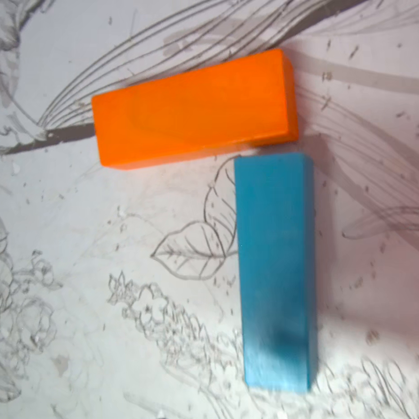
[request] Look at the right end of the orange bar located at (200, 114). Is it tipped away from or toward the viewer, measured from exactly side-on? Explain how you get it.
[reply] Ends: right (297, 93); left (89, 139)
Axis, left to right (right, down, forward): x=0.83, y=-0.13, z=-0.54
Result: Toward.
